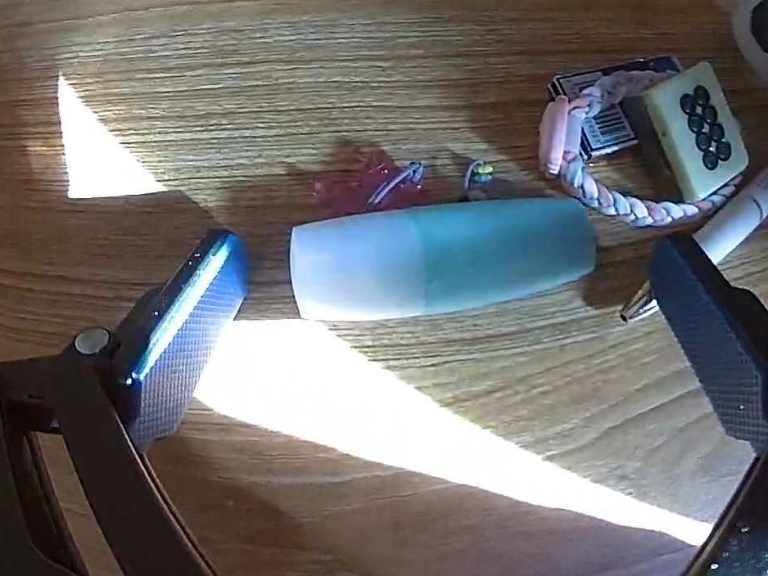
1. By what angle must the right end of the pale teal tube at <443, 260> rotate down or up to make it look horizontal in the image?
turn it down by 9 degrees
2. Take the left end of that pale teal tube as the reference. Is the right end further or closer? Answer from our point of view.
further
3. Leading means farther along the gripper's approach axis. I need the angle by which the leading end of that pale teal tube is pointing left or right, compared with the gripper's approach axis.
right by 73 degrees
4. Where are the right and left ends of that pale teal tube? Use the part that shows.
<593, 231> and <291, 278>
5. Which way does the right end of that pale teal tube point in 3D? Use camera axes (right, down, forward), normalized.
(0.98, -0.14, 0.13)
